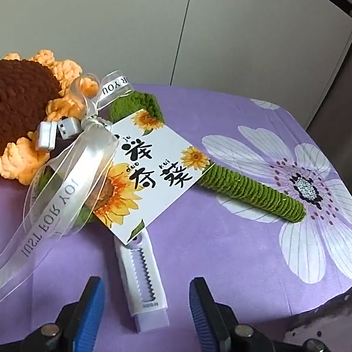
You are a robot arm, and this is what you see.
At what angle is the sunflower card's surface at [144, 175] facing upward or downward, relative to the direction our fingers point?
Upward by 40 deg.
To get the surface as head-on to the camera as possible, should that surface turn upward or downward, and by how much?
Turn it downward by 35 deg.
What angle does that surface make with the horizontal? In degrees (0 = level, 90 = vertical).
10 deg.
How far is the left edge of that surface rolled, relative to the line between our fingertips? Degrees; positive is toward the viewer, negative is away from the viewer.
10
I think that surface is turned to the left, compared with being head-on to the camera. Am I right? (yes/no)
No.
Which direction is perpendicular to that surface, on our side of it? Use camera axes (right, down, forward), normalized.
[0.27, -0.56, -0.78]
